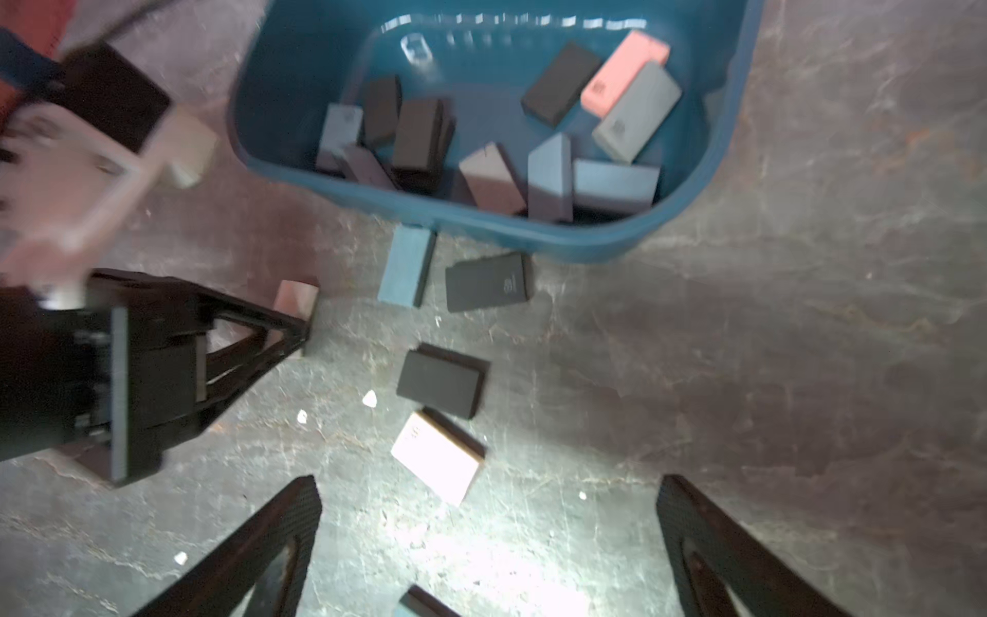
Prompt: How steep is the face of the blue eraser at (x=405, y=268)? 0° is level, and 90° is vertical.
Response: 0°

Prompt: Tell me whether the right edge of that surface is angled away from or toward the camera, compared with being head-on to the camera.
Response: Toward

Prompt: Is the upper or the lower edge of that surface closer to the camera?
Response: Lower

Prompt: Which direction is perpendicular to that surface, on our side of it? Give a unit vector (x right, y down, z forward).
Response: [-0.24, -0.19, -0.95]

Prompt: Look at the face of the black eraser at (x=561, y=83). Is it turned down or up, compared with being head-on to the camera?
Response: Up

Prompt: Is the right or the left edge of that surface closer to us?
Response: Right

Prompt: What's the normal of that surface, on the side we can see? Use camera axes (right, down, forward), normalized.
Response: [-0.27, -0.19, -0.94]

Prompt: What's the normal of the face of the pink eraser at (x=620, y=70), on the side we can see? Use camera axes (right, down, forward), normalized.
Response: [-0.24, -0.19, -0.95]

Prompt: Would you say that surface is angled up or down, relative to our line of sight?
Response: Up

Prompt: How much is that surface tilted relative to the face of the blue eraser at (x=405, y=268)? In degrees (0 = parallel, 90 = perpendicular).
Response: 0°

